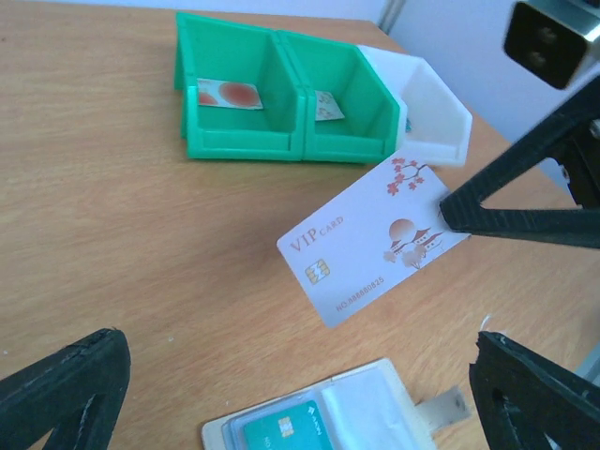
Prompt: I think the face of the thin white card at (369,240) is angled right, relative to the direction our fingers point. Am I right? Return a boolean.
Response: False

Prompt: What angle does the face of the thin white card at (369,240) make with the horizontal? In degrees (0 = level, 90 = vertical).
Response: 48°

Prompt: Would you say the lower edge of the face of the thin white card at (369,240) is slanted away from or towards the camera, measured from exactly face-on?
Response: Towards

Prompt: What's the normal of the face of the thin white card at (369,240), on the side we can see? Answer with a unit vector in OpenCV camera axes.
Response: [-0.37, -0.19, -0.91]

